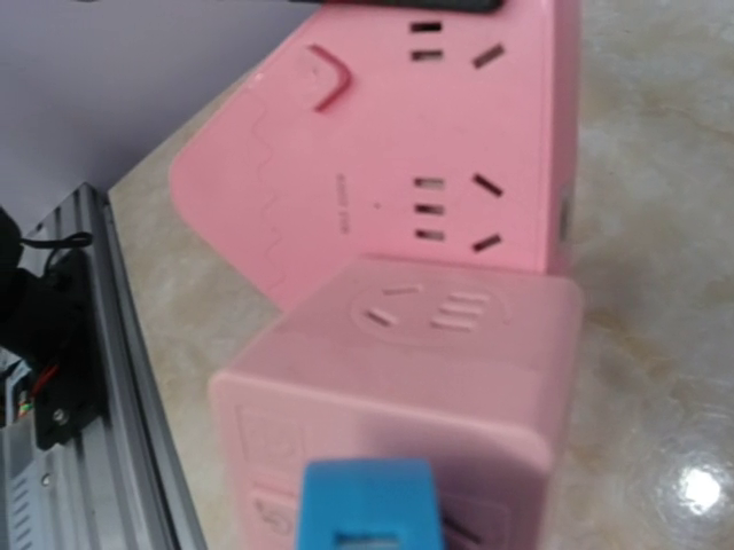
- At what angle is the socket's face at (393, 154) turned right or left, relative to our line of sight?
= left by 26°
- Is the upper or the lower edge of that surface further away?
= lower
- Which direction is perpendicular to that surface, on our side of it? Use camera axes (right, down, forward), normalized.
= [-0.47, 0.32, -0.82]
